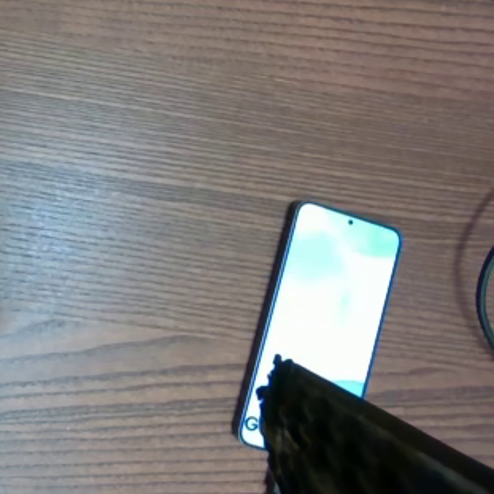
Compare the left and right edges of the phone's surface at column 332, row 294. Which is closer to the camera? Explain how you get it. Normal (right, down, forward): [0.53, 0.04, -0.85]
Result: Left.
